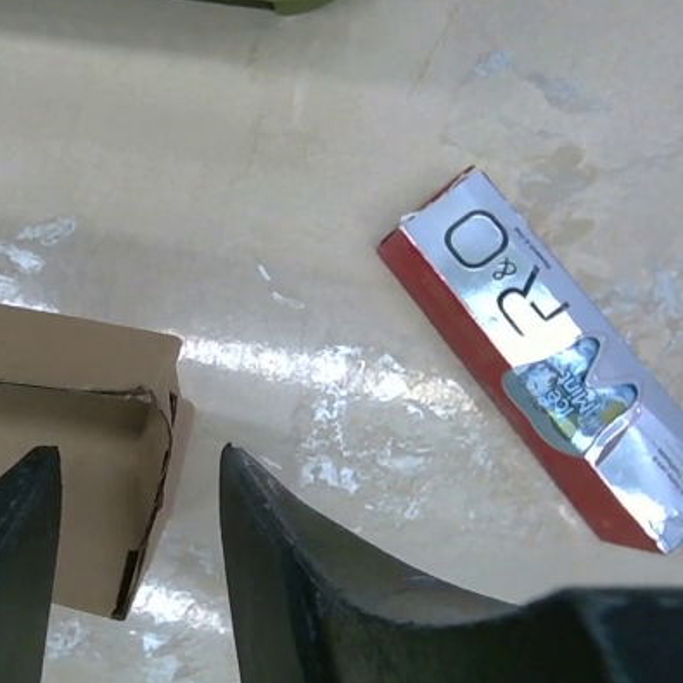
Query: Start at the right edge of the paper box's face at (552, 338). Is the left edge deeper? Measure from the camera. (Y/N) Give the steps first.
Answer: Normal (right, down, forward): [0.16, -0.12, -0.98]
Result: N
